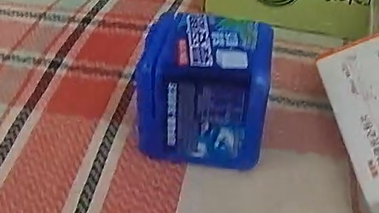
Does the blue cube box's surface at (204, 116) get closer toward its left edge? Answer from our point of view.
No

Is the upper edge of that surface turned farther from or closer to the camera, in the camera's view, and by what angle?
Closer by 37°

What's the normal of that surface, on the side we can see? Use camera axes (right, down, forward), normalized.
(-0.16, 0.59, -0.80)

